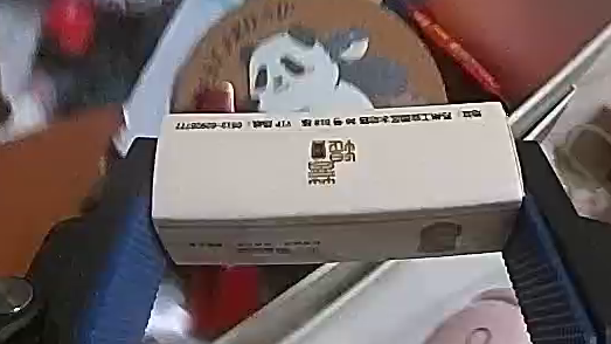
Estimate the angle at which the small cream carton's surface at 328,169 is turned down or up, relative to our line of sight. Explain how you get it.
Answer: Normal (right, down, forward): [-0.06, -0.47, -0.88]
Result: Up by 28°.
